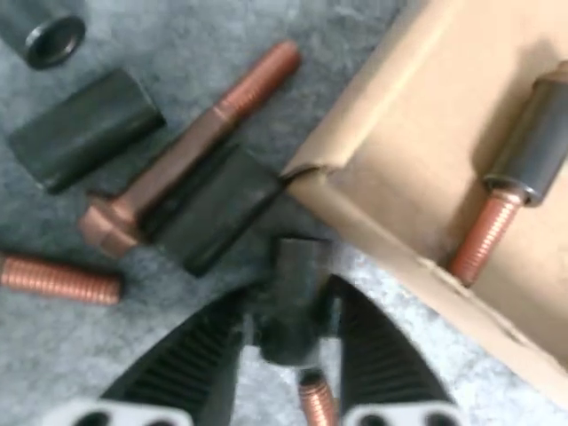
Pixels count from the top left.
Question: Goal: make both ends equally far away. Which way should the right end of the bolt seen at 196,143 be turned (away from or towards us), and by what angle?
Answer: turn it towards us by 10°

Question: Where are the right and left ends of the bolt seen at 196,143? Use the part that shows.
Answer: 297,46 and 90,244

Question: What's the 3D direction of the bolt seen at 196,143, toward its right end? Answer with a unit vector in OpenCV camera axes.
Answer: x=0.67, y=-0.72, z=0.18

